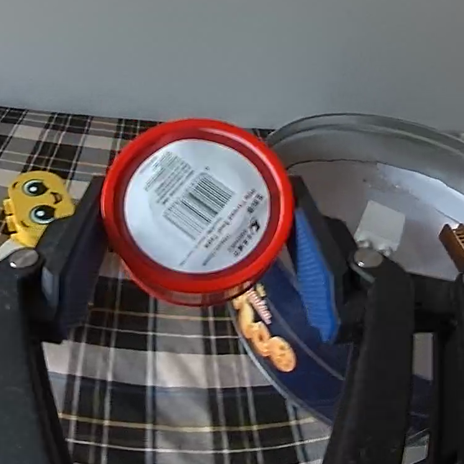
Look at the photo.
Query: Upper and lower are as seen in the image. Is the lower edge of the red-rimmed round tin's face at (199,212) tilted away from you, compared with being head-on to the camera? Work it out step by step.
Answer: Normal (right, down, forward): [0.10, -0.25, -0.96]
Result: No
